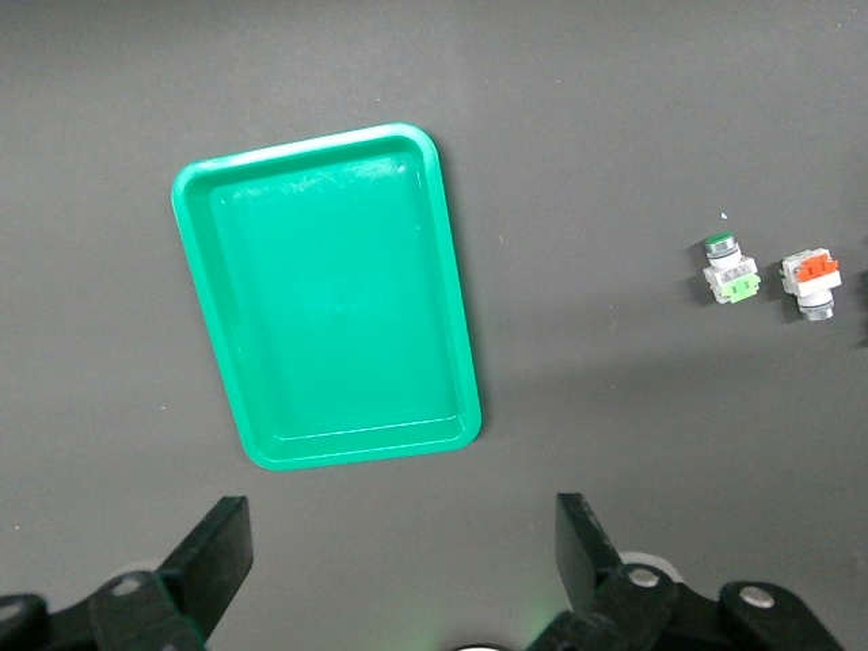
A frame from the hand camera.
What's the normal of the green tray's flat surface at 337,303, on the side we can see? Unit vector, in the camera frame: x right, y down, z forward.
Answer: [-0.08, 0.26, -0.96]
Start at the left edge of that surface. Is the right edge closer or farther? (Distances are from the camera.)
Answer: closer
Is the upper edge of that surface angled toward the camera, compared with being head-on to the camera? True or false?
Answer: true
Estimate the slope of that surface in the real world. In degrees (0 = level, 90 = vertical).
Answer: 0 degrees
